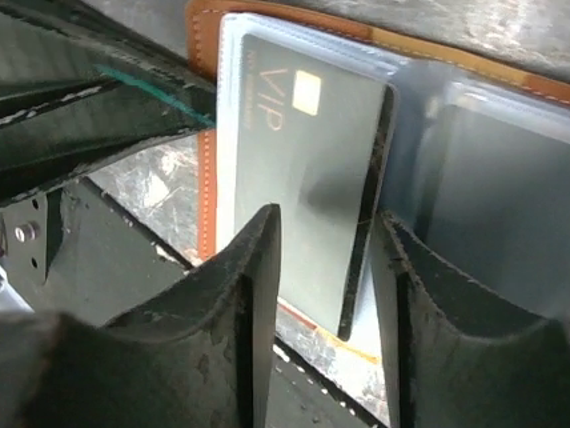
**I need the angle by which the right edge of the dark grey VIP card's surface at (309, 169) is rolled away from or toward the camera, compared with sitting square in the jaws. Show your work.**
Normal (right, down, forward): (-0.66, 0.37, -0.66)
Line between the fingertips: (1.00, 0.00, -0.08)
Result: toward the camera by 37 degrees

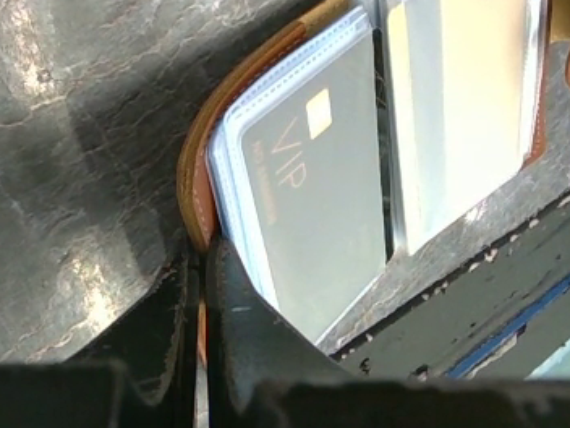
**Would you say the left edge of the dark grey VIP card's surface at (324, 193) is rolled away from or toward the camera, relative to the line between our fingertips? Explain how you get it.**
Normal (right, down, forward): (0.75, 0.34, -0.57)
Line between the fingertips: (0.99, -0.01, 0.12)
Result: toward the camera

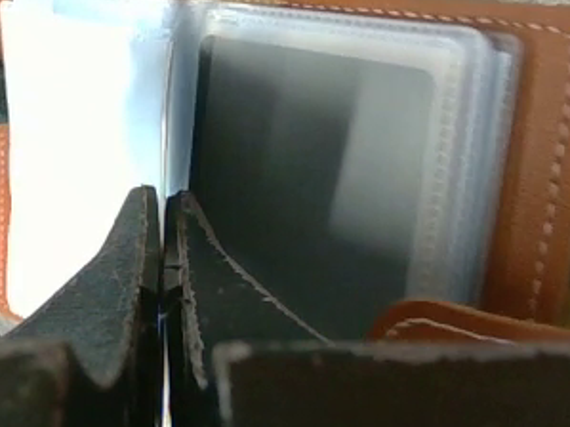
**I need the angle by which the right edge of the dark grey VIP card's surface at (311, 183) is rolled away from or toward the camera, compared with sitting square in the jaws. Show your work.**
Normal (right, down, forward): (-0.67, 0.16, -0.72)
Line between the fingertips: (0.99, -0.02, 0.16)
Result: toward the camera by 51 degrees

